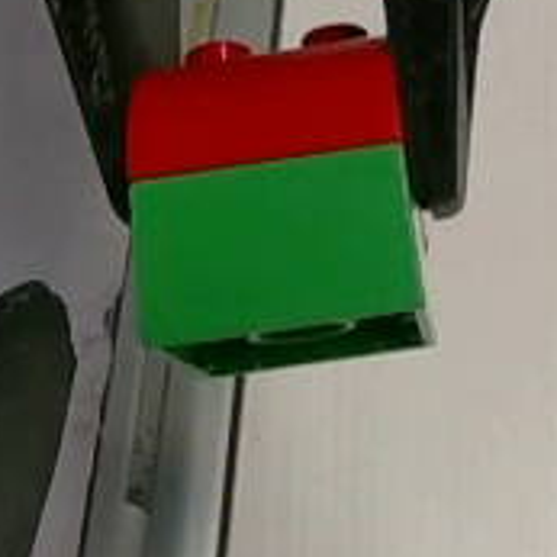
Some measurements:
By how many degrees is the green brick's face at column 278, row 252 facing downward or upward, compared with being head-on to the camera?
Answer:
12 deg up
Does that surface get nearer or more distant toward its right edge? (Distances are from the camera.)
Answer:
Nearer
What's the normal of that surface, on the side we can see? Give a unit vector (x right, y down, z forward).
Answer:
[-0.18, -0.18, -0.97]
